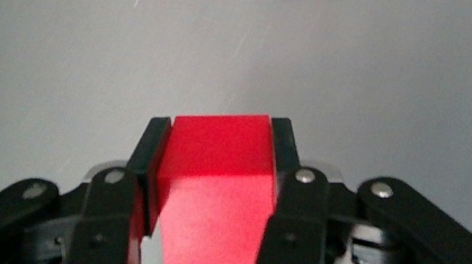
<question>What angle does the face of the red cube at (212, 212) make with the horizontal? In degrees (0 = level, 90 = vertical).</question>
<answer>7°.</answer>
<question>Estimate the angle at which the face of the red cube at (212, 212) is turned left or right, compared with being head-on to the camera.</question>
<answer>5° left.</answer>
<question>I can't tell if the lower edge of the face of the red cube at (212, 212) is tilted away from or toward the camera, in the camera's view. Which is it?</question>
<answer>Away.</answer>
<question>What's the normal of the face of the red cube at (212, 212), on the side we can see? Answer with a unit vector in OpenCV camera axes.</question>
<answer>(-0.03, 0.47, -0.88)</answer>
